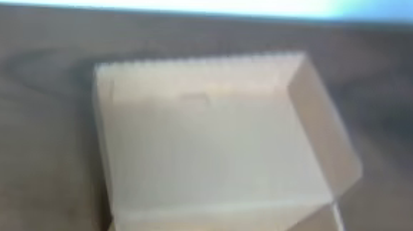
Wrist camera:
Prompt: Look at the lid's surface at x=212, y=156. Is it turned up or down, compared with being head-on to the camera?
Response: Up

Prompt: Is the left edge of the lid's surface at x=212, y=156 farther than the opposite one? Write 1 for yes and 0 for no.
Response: 0

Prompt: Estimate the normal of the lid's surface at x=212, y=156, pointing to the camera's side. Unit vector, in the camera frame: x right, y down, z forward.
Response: (0.29, -0.66, -0.69)

